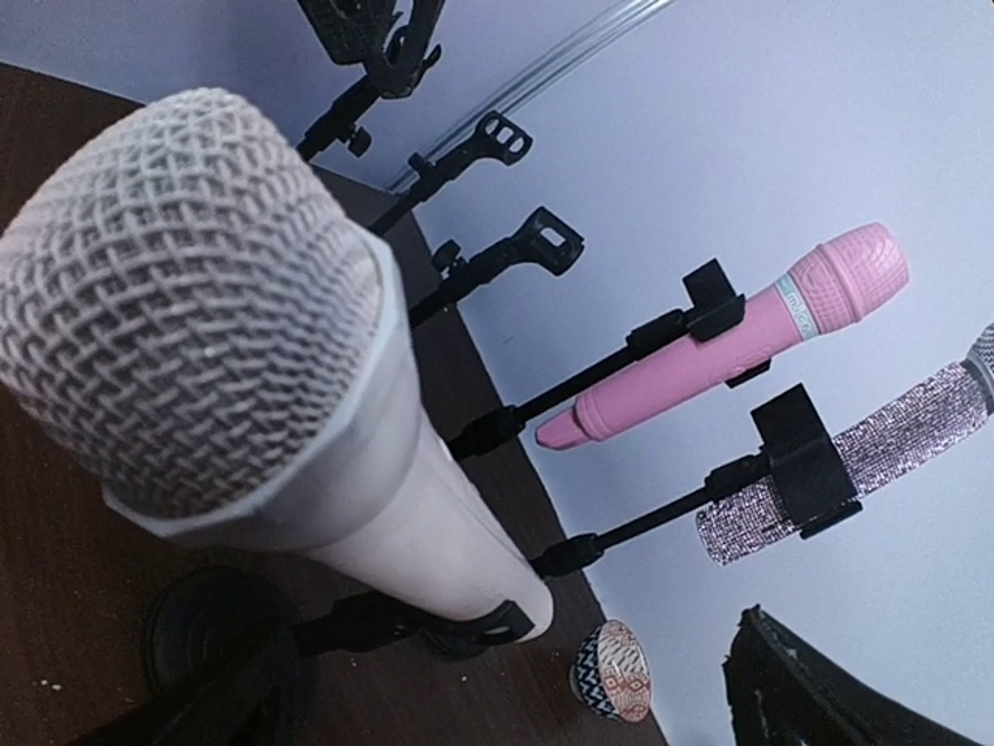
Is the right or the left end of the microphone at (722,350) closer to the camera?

right

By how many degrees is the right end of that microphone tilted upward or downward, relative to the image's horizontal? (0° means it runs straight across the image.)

29° up

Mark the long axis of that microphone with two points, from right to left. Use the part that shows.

(899,246) and (540,446)

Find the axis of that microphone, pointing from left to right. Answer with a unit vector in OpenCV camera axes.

[0.73, -0.46, -0.51]

